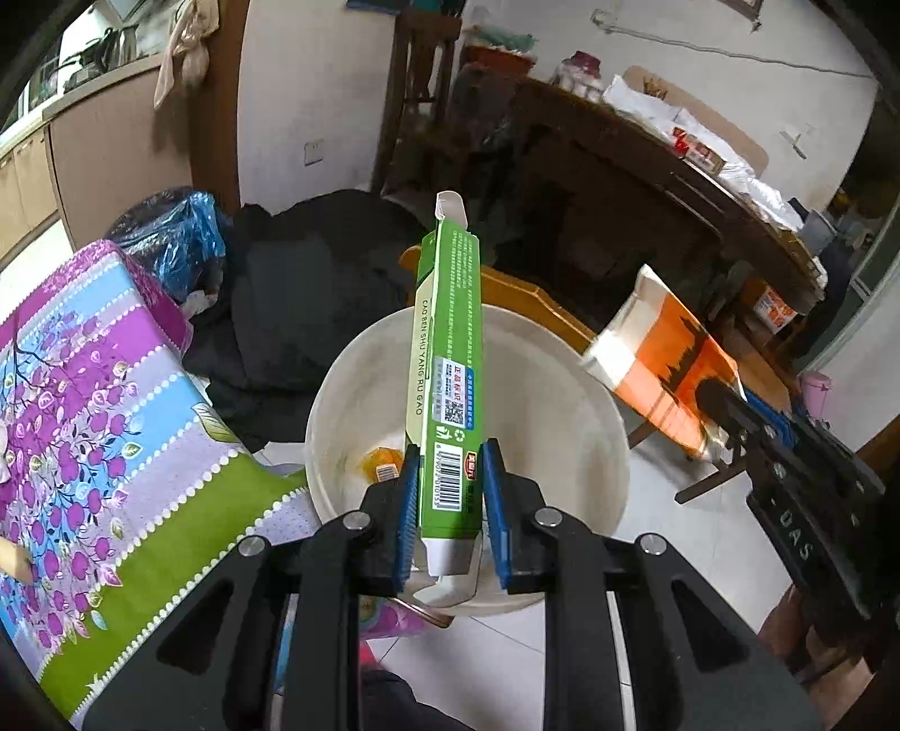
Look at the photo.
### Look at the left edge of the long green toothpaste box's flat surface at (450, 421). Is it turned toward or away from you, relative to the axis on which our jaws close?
Toward me.

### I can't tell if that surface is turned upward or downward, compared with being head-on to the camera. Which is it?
Upward.

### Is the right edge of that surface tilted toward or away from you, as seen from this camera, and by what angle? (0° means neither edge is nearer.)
Away from me by 34 degrees.

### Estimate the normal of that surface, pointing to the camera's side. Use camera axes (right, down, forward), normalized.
[0.54, -0.36, -0.76]

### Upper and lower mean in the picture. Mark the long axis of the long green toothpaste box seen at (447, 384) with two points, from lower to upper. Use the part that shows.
(447, 576) and (448, 192)

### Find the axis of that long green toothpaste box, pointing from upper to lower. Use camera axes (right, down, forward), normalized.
[0.00, 0.90, -0.43]

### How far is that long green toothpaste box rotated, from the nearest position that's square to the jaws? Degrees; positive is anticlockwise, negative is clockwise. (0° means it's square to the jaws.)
0

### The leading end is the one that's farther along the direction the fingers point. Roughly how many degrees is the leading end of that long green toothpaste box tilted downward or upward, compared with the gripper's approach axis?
Upward by 50 degrees.

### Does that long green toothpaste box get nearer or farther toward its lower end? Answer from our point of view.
Nearer.

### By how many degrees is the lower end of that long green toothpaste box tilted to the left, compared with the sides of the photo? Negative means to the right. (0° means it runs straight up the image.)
0

